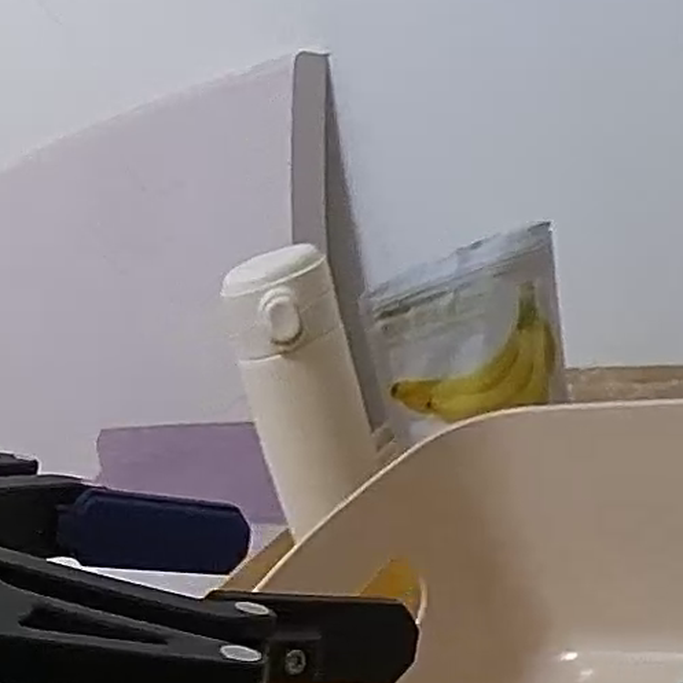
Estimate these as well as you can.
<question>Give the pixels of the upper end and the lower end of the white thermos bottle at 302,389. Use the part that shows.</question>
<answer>274,250 and 337,526</answer>
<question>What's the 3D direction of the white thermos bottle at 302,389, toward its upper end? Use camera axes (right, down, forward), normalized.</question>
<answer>x=-0.22, y=-0.94, z=-0.27</answer>
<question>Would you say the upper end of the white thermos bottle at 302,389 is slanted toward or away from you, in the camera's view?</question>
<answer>toward</answer>
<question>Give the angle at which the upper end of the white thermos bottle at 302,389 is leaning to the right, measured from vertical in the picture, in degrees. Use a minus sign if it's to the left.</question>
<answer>-13</answer>
